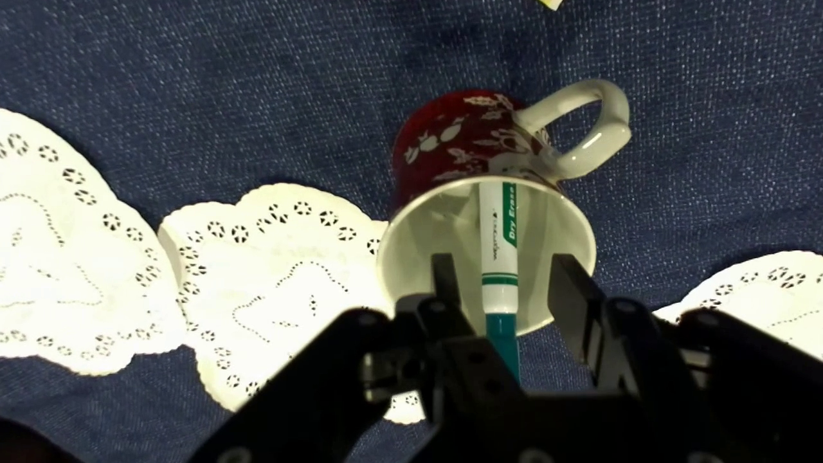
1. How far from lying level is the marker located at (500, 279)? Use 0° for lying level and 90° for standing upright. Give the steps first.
Ends: upper (497, 181); lower (503, 381)
Axis, lower to upper (right, down, forward): x=-0.01, y=-1.00, z=0.10
Up: x=-0.04, y=0.60, z=-0.80
Result: 42 degrees.
